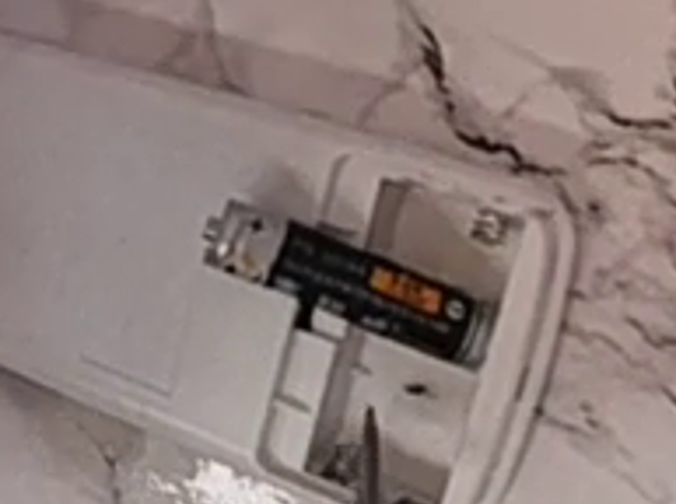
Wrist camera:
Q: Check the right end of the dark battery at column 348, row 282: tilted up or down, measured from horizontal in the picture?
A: down
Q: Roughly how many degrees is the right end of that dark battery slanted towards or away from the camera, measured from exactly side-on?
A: away from the camera by 7 degrees
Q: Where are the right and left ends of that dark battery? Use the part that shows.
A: column 488, row 340 and column 208, row 224
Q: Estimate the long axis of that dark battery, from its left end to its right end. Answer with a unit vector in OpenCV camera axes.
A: [0.92, 0.38, 0.10]
